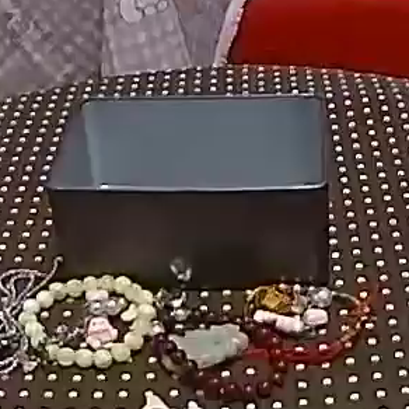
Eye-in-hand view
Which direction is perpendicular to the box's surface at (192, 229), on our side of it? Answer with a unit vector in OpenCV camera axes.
x=-0.08, y=0.58, z=-0.81
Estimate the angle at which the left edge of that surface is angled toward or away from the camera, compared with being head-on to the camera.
7° away from the camera
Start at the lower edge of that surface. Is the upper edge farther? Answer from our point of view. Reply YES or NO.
NO
